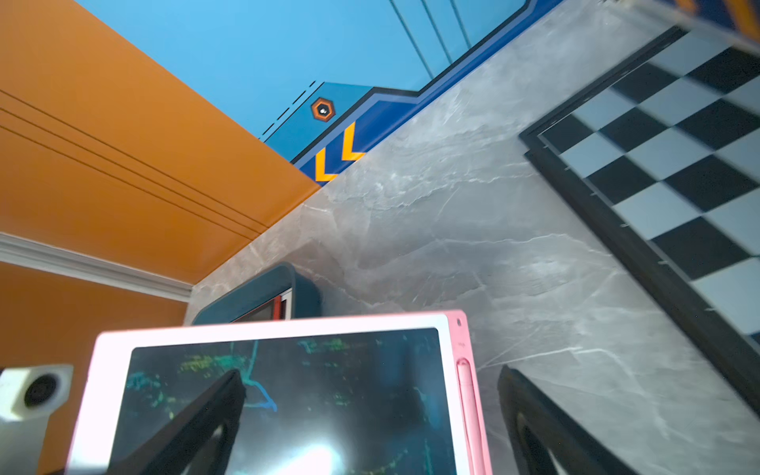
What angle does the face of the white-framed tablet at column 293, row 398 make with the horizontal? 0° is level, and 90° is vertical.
37°
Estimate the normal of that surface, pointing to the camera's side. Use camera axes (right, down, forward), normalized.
[0.02, -0.31, -0.95]
